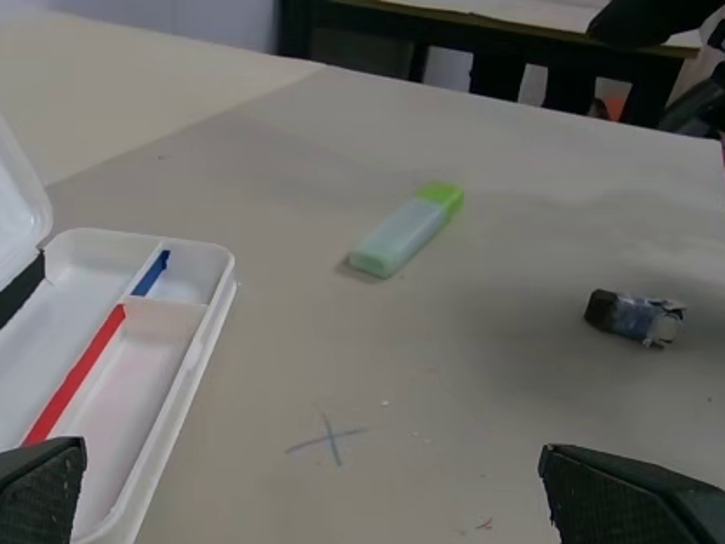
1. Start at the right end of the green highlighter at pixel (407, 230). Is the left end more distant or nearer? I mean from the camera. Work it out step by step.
Ends: left (358, 275); right (458, 183)
Axis, right to left (right, down, forward): x=-0.41, y=0.37, z=-0.84
Result: nearer
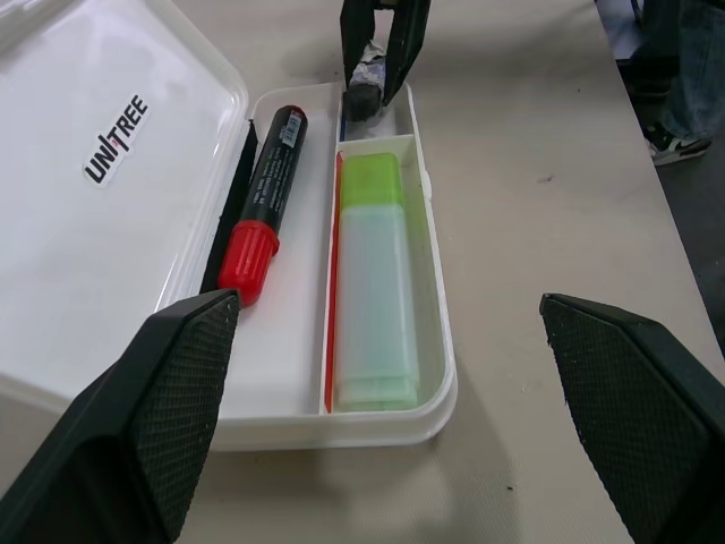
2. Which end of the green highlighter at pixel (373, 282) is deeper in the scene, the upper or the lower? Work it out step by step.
Ends: upper (368, 154); lower (378, 410)
Axis, lower to upper (right, down, forward): x=-0.01, y=-0.76, z=0.65
Result: the upper end
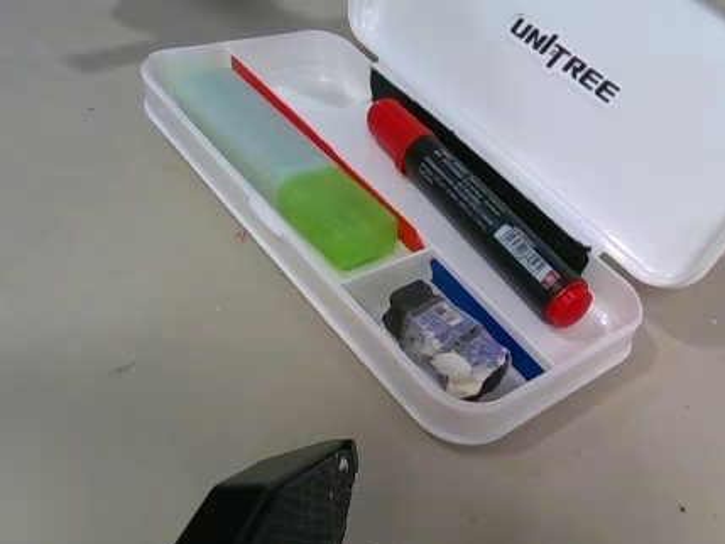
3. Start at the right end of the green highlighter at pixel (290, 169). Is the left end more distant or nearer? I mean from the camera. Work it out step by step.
Ends: left (180, 64); right (383, 259)
Axis, right to left (right, down, forward): x=-0.57, y=-0.57, z=0.59
Result: more distant
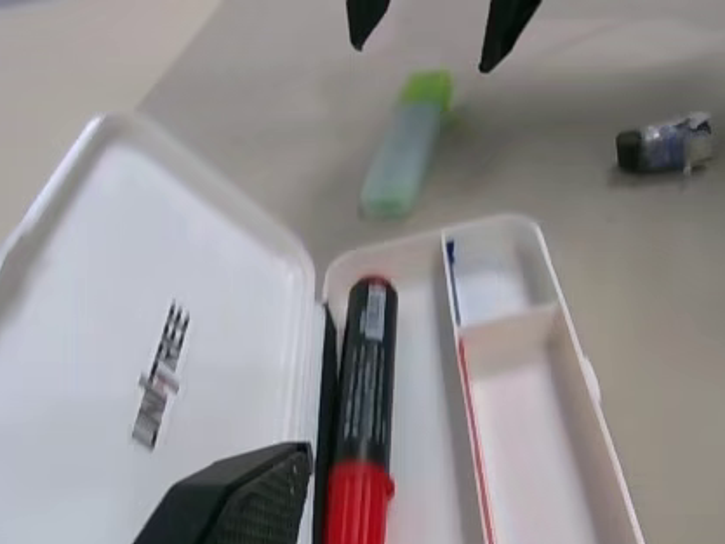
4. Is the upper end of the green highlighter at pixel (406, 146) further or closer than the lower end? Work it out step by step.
Ends: upper (436, 66); lower (378, 222)
Axis, lower to upper (right, down, forward): x=0.25, y=-0.65, z=0.72
Result: further
